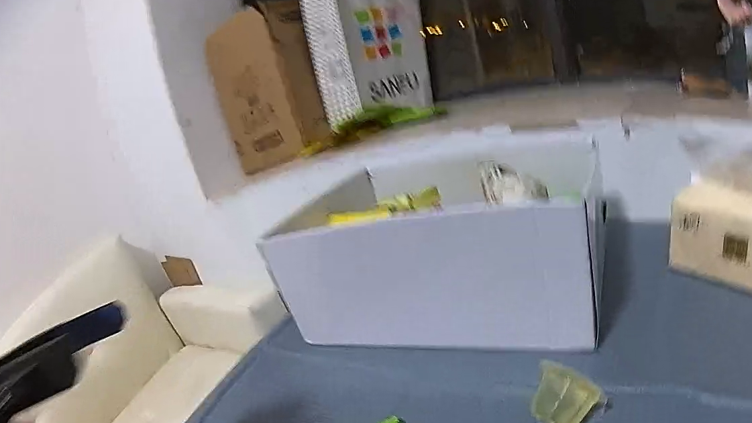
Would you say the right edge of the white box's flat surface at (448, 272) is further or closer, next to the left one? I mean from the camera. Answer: closer
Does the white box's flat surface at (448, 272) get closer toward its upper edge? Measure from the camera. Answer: yes
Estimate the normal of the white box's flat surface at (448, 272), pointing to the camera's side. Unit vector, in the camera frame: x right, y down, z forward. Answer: x=-0.47, y=0.40, z=-0.79
